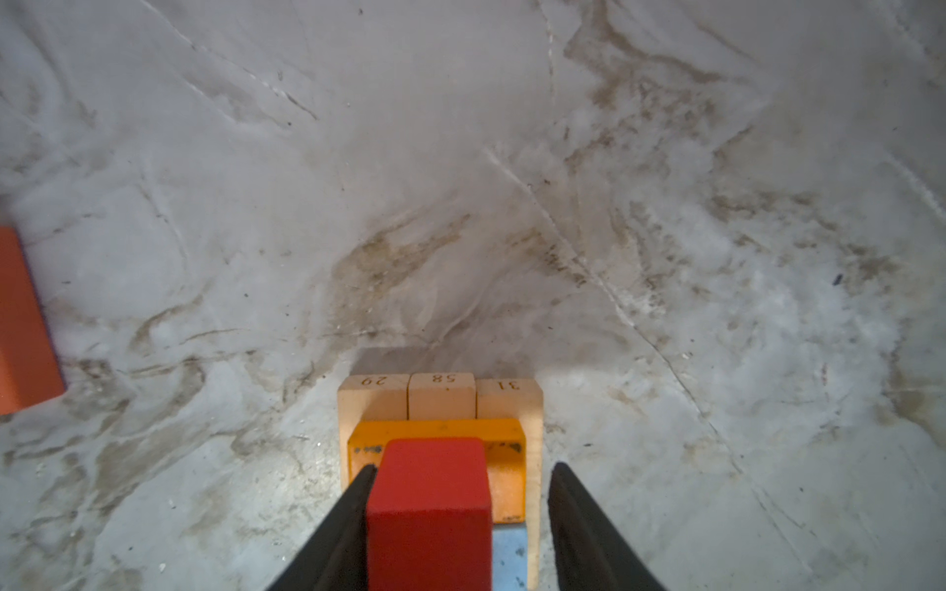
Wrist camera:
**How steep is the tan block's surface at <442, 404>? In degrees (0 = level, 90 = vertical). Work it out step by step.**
Normal (right, down, forward): (0.06, 0.05, -1.00)
Up: (0.07, 0.12, -0.99)
Result: 4 degrees

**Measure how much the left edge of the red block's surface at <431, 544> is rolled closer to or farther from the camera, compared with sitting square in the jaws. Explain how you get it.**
Normal (right, down, forward): (0.11, 0.03, -0.99)
Line between the fingertips: (1.00, 0.00, 0.03)
Result: 4 degrees closer

